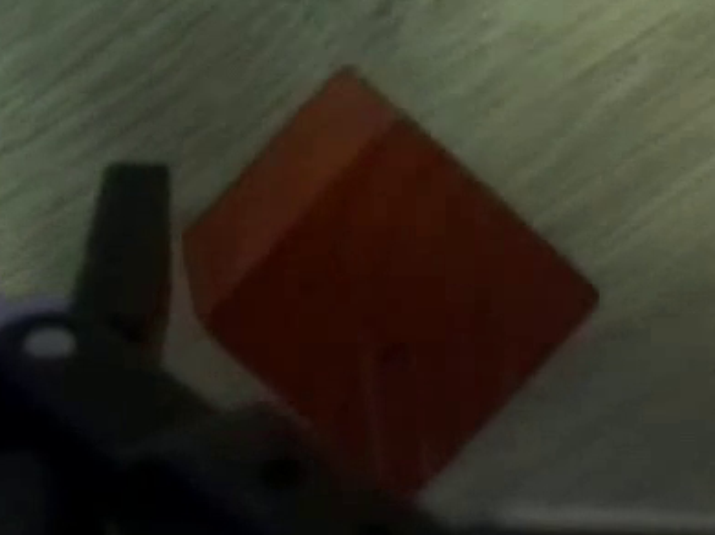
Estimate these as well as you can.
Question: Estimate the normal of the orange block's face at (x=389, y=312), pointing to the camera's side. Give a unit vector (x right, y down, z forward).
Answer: [0.15, 0.25, -0.95]

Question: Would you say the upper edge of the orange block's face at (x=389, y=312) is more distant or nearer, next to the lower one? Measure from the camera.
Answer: Nearer.

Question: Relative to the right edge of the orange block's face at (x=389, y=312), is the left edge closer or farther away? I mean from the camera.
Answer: Closer.

